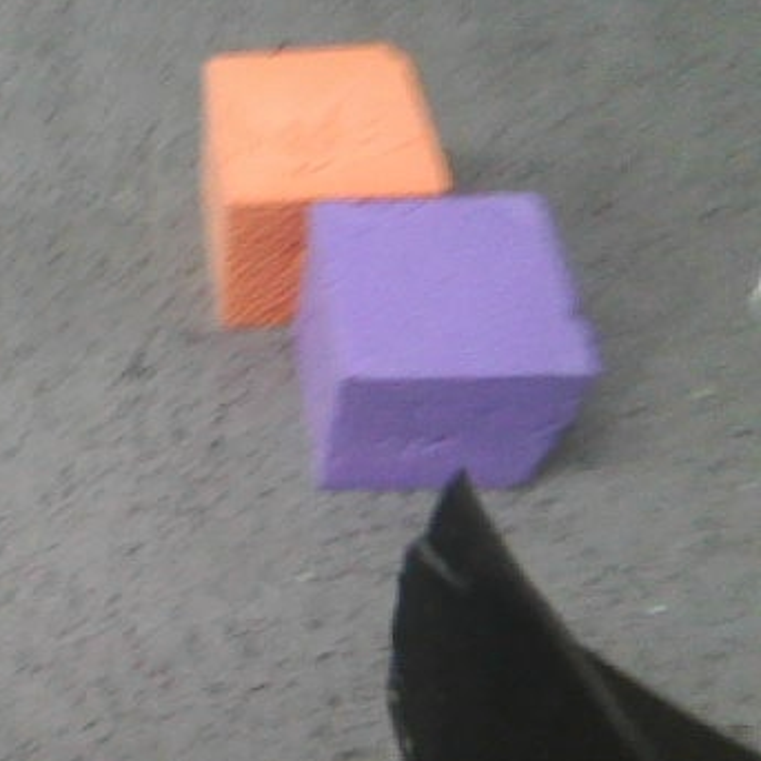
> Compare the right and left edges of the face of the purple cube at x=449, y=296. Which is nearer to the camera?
The left edge
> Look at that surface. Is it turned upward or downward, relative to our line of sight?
Upward
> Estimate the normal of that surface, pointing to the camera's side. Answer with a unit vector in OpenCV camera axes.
[0.17, -0.57, -0.81]
